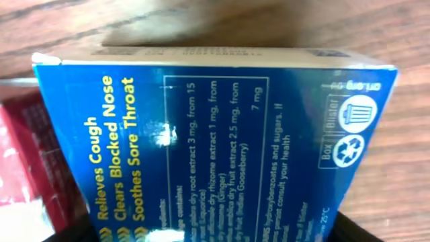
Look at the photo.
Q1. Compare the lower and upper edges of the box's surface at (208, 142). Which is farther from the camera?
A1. lower

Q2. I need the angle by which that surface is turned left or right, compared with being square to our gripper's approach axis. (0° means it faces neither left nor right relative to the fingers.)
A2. right by 1°

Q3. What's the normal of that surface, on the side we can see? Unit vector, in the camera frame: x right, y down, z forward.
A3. (0.02, 0.32, -0.95)

